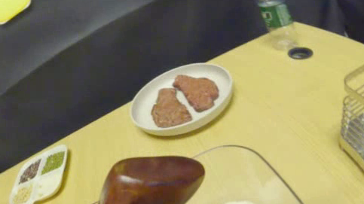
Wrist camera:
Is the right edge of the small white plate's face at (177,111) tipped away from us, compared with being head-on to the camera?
No.
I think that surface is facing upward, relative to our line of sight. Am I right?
Yes.
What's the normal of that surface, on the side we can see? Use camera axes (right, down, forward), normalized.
[-0.37, -0.74, -0.56]
